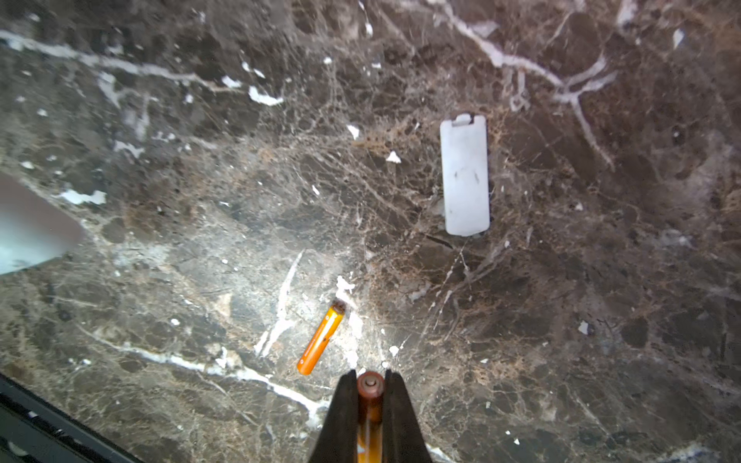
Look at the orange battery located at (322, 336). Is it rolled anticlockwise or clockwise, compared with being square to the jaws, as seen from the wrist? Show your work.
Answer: Ends: upper (342, 302); lower (301, 373)
Axis, lower to upper (right, down, forward): [0.53, -0.85, 0.01]
Fingers: [-0.02, -0.42, 0.91]
Result: clockwise
